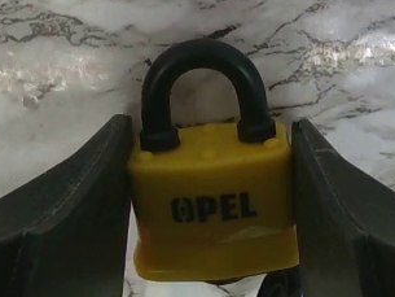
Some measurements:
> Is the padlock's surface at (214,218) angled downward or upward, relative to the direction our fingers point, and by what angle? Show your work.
Normal (right, down, forward): [-0.04, 0.39, -0.92]
Fingers: [0.04, -0.86, 0.51]
Result: 36 deg up
